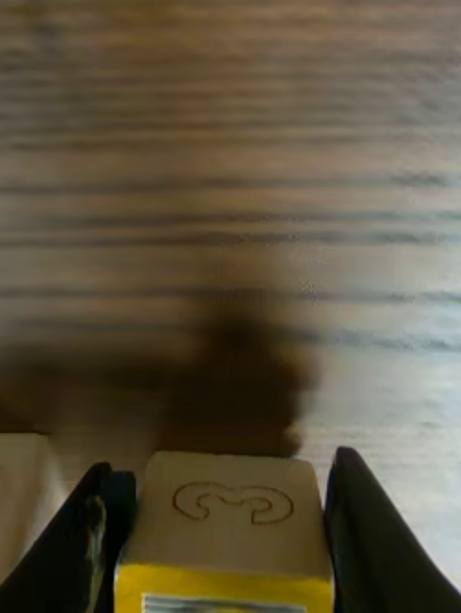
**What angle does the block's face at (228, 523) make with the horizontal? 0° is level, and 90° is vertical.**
76 deg

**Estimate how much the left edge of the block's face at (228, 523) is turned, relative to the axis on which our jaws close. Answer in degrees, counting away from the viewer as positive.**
0

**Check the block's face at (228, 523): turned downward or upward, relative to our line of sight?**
up

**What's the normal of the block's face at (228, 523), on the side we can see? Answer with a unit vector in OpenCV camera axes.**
[0.02, -0.91, -0.41]

